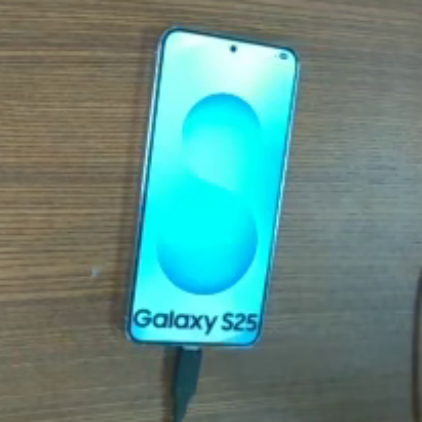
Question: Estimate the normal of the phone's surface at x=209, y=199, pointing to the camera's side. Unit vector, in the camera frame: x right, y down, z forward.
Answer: x=0.37, y=0.12, z=-0.92

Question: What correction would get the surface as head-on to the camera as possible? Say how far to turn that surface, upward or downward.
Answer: turn it 6 degrees up

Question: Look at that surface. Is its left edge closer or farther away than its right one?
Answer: closer

